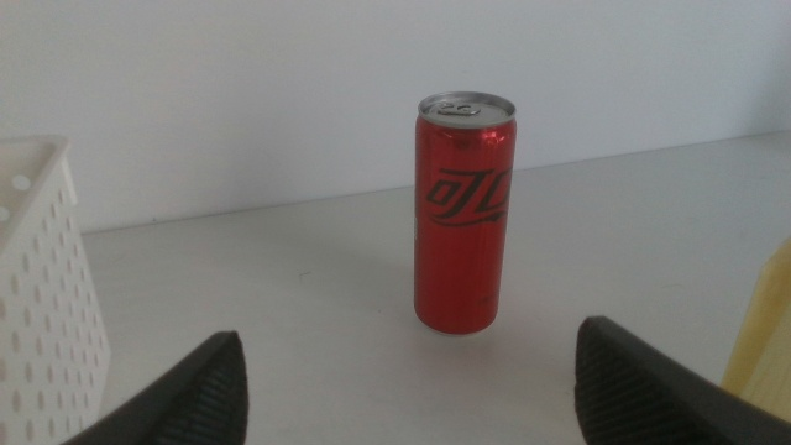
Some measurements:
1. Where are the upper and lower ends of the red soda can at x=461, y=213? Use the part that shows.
x=468, y=92 and x=454, y=334
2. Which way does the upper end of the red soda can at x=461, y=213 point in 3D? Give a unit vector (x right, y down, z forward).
x=-0.02, y=-0.82, z=-0.58
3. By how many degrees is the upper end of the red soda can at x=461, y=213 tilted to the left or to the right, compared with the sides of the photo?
3° right
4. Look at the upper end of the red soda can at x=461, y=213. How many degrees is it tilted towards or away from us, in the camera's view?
36° towards
